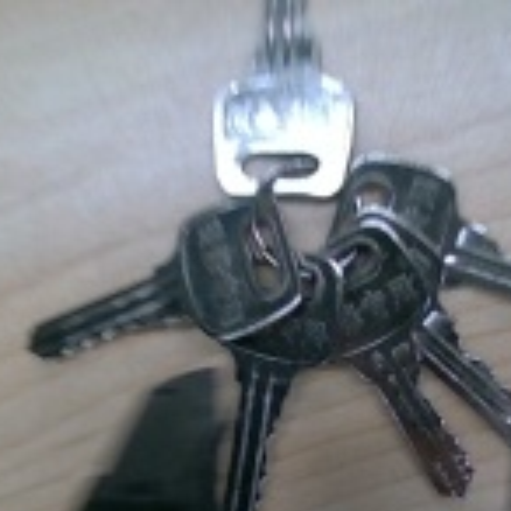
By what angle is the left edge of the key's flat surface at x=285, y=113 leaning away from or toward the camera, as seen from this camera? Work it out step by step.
Normal (right, down, forward): (-0.16, -0.09, -0.98)
Result: away from the camera by 7 degrees
